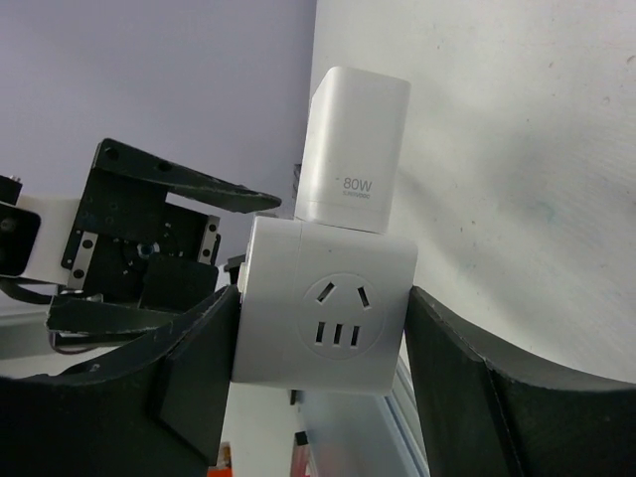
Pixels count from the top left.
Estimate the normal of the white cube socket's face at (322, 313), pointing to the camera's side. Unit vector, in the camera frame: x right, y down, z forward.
(0.10, 0.04, -0.99)

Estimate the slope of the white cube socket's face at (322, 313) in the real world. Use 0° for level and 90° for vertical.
79°

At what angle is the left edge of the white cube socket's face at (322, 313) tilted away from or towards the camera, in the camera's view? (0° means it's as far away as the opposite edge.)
7° towards the camera

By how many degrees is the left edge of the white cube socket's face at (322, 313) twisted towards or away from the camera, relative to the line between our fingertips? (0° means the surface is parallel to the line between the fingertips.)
7° towards the camera

